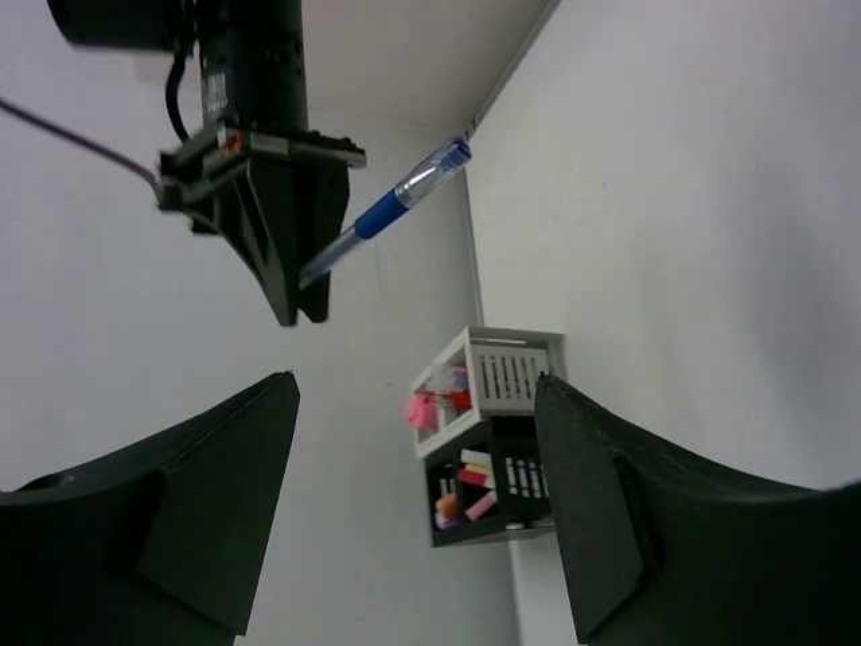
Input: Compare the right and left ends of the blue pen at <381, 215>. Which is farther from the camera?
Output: left
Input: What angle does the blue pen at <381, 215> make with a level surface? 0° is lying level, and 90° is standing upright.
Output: 18°
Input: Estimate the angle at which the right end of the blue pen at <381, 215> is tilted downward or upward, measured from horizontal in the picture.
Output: 40° up
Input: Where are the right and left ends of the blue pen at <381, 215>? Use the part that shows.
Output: <467, 144> and <297, 284>
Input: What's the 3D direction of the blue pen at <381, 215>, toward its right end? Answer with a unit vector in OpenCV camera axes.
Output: x=0.62, y=-0.31, z=-0.72
